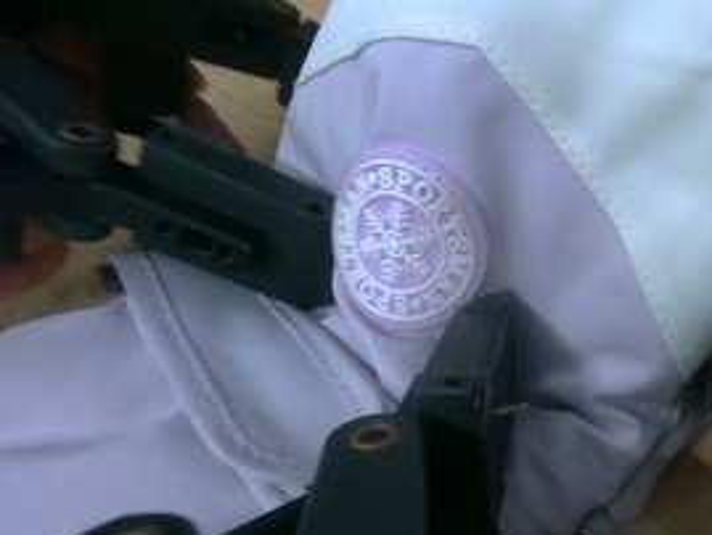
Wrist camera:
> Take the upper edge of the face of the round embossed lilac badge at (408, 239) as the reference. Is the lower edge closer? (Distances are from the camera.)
no
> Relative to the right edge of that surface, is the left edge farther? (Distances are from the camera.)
yes
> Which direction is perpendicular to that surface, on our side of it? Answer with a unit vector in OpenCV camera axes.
x=-0.37, y=0.25, z=-0.89
